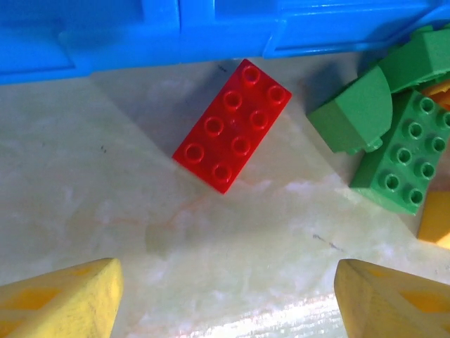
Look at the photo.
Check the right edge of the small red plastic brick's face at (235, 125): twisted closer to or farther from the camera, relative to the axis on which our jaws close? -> farther
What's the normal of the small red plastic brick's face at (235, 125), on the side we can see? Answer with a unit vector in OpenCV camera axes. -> (0.18, -0.06, -0.98)
